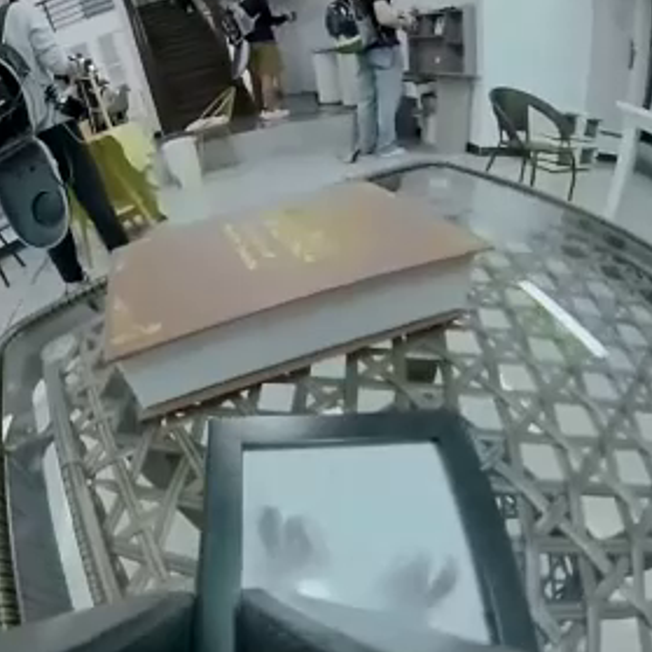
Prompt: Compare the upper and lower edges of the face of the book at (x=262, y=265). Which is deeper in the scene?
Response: Upper

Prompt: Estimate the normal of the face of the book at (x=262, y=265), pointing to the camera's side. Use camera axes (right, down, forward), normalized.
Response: x=-0.01, y=-0.78, z=-0.62

